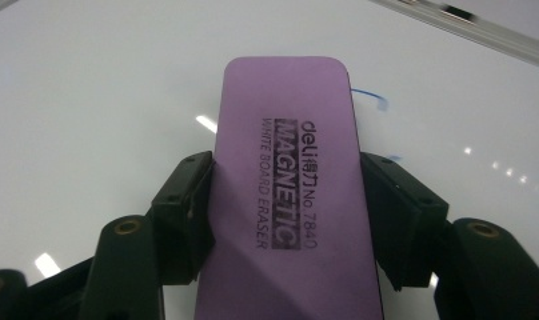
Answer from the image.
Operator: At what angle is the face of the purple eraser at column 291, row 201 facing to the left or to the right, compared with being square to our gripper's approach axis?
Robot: 5° to the left
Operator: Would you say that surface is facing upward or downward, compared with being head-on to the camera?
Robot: upward
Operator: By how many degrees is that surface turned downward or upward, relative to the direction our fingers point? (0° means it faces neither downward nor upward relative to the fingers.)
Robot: 43° upward
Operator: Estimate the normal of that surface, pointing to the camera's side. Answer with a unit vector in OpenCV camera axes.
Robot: x=-0.01, y=-0.42, z=-0.91
